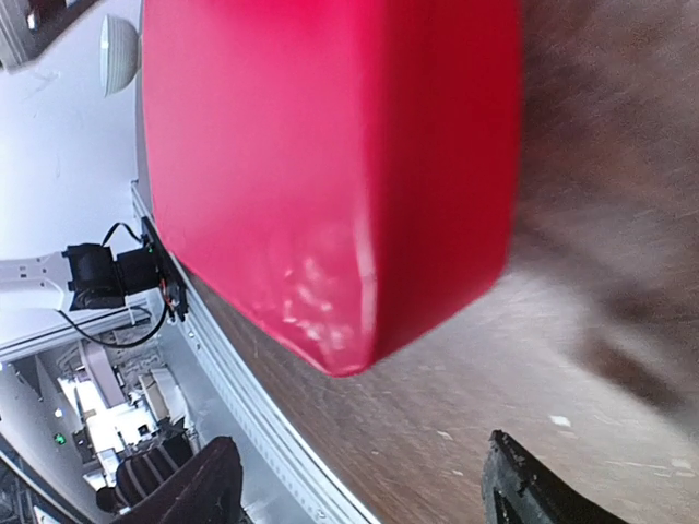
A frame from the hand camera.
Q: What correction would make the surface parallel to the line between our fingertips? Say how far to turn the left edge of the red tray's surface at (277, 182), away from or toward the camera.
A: turn it toward the camera by 46 deg
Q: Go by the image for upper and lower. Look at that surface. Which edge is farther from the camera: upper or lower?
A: the lower edge
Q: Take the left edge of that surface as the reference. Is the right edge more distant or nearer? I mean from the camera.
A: nearer
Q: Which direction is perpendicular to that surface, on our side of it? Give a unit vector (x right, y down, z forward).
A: x=-0.73, y=0.26, z=-0.63
